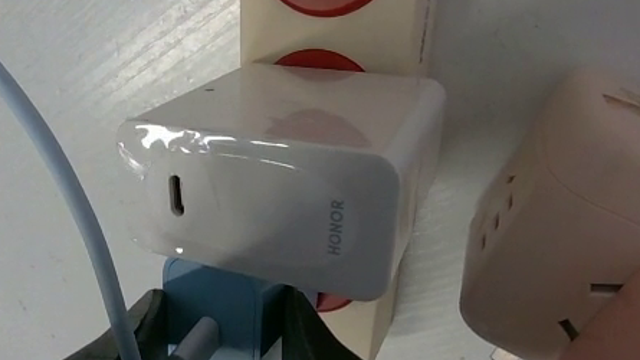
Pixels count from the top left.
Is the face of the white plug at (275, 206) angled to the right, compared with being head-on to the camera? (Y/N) N
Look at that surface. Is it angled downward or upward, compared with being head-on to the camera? downward
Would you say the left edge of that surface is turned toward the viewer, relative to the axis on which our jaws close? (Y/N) N
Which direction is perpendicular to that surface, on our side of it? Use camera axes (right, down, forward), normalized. [-0.30, 0.30, -0.90]
